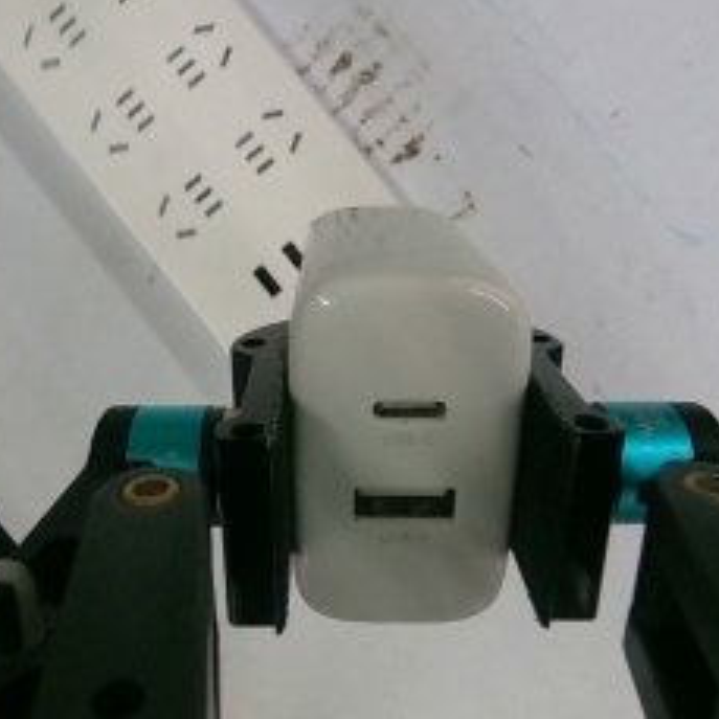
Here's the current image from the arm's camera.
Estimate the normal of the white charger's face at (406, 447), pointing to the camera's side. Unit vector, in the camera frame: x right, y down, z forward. (0.05, 0.32, -0.95)
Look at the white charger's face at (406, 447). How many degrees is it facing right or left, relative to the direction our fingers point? left by 1 degree
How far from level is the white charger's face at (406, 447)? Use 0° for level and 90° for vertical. 15 degrees
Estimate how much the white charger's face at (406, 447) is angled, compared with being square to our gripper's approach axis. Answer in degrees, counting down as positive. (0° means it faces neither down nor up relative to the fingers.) -1
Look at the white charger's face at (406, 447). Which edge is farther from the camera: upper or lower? lower
